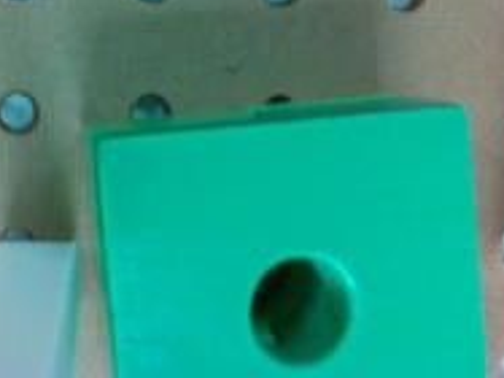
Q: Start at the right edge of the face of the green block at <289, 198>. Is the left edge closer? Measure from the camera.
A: yep
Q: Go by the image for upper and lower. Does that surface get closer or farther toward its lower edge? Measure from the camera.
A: farther
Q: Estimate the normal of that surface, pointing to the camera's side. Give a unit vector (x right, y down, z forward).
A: x=0.27, y=0.16, z=-0.95
